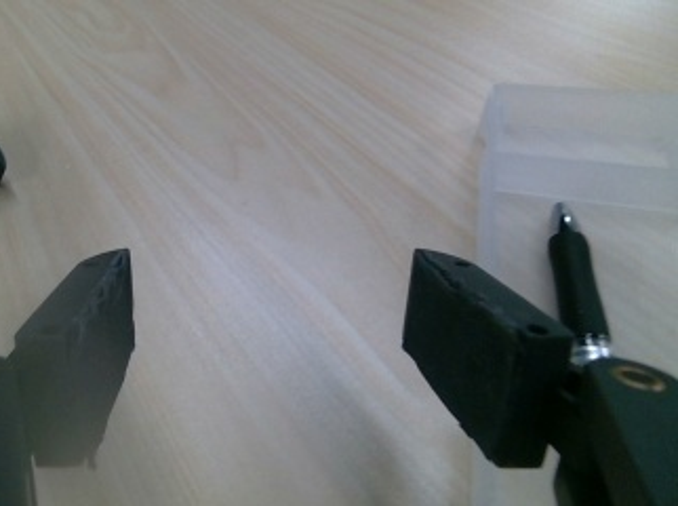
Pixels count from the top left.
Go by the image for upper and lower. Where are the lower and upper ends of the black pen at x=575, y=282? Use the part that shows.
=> x=597, y=365 and x=555, y=204
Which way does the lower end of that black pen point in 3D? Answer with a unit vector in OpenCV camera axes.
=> (-0.11, 0.75, -0.65)
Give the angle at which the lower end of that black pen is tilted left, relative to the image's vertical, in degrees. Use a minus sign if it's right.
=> -14
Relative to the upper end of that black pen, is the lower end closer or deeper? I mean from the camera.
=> Closer.
